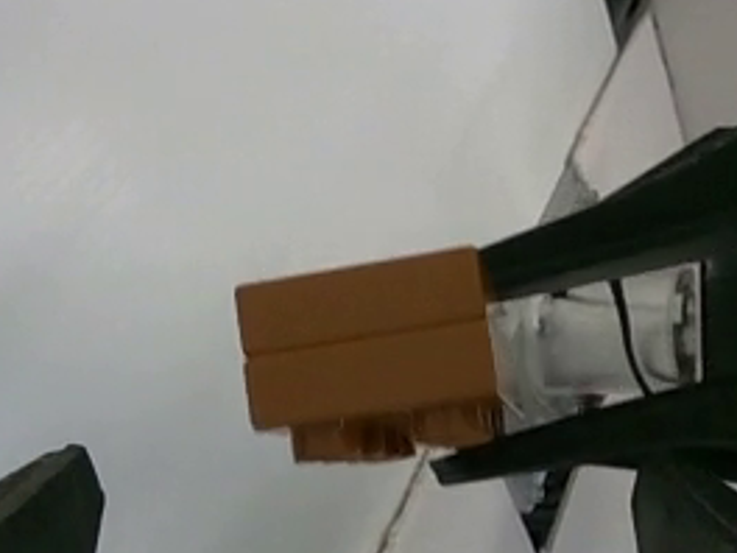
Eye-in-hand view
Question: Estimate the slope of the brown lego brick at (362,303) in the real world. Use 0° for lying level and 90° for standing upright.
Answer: 67°

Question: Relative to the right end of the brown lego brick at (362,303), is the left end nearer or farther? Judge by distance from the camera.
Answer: Farther

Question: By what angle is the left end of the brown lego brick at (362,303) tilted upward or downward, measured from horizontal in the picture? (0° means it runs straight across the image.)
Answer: Downward by 8°

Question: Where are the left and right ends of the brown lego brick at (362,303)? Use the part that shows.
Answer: (239,321) and (485,285)

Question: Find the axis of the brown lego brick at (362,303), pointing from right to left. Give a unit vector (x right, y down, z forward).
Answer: (-0.98, 0.15, 0.16)

